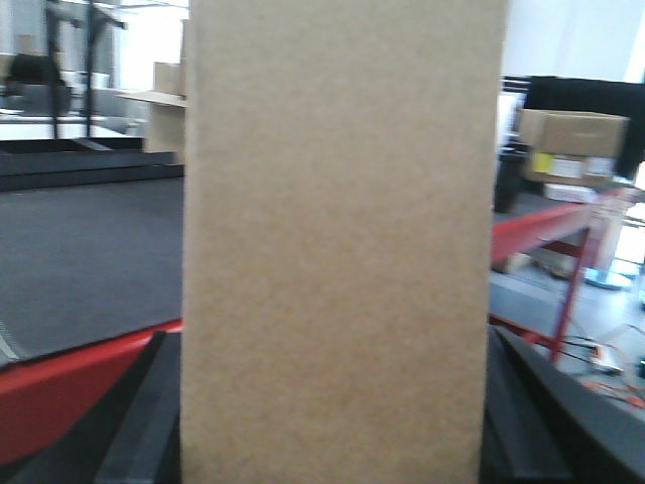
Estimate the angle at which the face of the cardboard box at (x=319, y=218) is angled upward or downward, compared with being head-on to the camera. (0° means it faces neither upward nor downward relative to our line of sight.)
downward by 5°
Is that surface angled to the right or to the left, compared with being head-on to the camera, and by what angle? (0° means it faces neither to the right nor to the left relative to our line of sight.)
to the right by 4°
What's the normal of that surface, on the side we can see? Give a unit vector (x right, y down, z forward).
[0.07, 0.13, -0.99]
